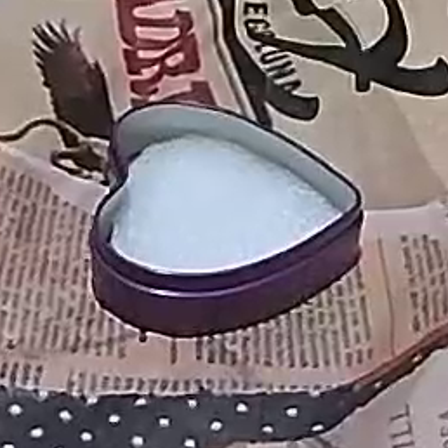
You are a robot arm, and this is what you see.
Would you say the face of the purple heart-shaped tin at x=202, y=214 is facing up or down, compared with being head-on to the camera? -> Up
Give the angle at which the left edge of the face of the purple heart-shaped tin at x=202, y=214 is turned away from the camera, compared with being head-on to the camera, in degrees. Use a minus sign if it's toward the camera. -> -6
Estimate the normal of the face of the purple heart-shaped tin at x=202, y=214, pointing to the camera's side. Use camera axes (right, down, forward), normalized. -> [0.08, -0.73, -0.68]
